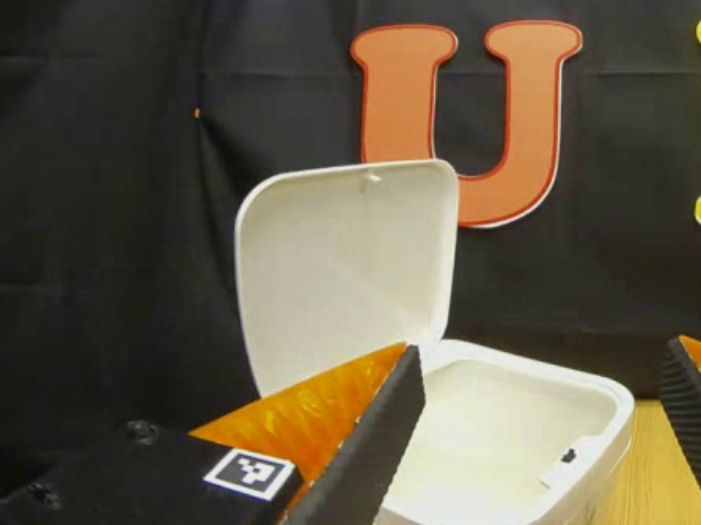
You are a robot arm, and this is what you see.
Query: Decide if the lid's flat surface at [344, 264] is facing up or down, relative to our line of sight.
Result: down
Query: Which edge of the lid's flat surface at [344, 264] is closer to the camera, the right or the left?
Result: left
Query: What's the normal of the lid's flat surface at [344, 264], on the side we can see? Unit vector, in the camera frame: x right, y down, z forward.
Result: [0.69, 0.32, -0.65]
